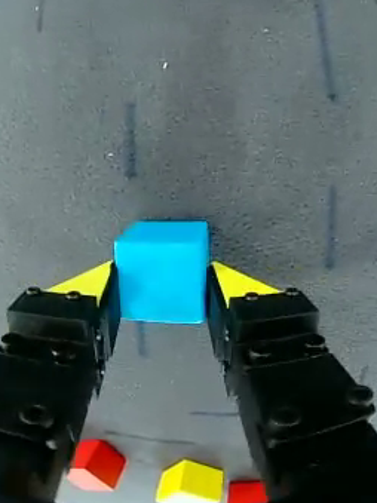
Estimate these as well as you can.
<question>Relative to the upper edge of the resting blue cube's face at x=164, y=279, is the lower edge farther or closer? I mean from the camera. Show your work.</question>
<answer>Normal (right, down, forward): [-0.03, 0.37, -0.93]
Result: farther</answer>
